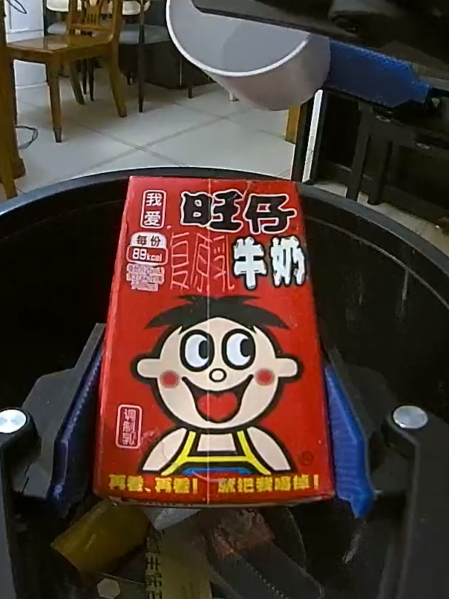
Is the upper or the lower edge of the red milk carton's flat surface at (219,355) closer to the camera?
Lower.

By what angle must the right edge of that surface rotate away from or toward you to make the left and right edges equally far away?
Turn it toward me by 3°.

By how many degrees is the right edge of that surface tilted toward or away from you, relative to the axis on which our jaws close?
Away by 1°.

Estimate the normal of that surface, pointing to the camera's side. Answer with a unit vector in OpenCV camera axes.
(0.06, -0.46, -0.89)

